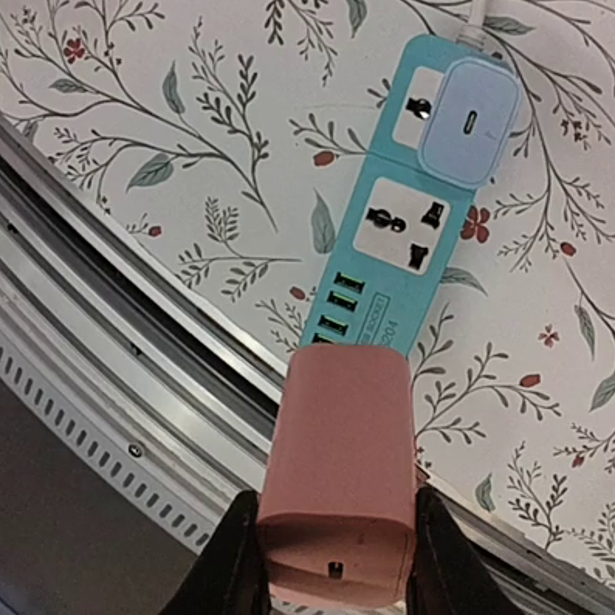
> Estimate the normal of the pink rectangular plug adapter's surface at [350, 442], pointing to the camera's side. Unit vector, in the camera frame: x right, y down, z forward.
(0.00, -0.81, -0.58)
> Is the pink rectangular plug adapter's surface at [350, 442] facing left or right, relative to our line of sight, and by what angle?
4 degrees right
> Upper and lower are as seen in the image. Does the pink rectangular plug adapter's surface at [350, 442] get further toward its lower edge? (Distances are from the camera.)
nope
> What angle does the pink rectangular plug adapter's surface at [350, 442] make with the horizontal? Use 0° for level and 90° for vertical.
73 degrees
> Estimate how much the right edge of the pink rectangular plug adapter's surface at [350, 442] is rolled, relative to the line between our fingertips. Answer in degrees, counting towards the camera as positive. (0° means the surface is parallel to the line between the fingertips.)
-3
